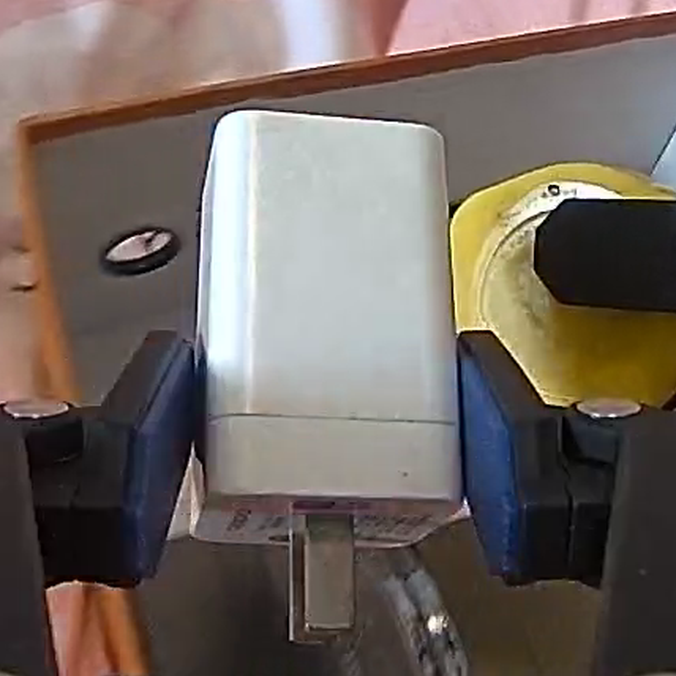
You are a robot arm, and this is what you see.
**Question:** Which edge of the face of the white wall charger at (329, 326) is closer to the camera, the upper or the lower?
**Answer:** The lower edge

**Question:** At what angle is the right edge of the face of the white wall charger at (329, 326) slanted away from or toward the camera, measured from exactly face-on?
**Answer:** 8 degrees away from the camera

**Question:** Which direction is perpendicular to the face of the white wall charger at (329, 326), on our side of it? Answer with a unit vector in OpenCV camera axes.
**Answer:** (0.13, -0.38, -0.92)

